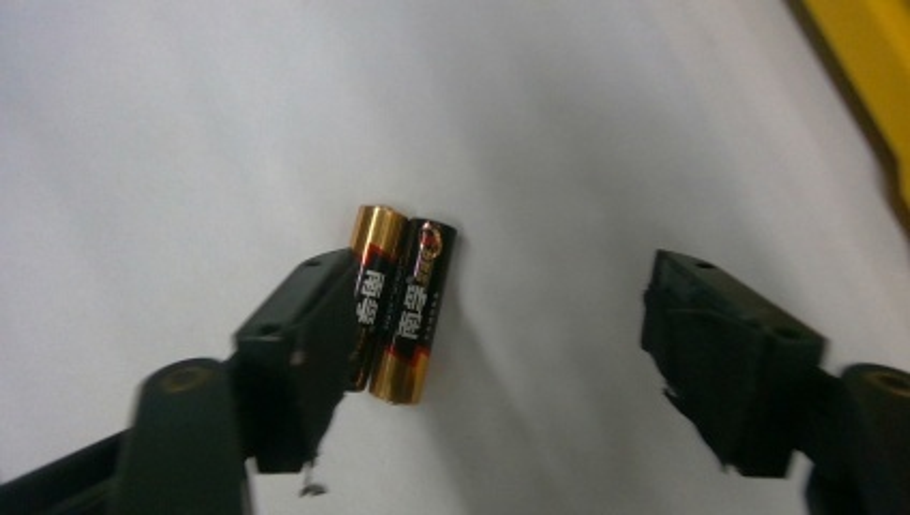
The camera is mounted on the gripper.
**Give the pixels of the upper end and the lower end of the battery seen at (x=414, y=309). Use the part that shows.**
(x=433, y=220) and (x=394, y=403)

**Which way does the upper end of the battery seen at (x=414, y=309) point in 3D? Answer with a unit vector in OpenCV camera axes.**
(0.20, -0.98, 0.09)

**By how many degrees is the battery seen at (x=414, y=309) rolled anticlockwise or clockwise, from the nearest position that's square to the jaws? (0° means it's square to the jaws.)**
12° clockwise

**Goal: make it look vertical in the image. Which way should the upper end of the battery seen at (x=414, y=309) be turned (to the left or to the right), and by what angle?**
Turn it 12° left

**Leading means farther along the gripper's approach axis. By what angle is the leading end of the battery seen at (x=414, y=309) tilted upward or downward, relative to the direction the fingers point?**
67° up

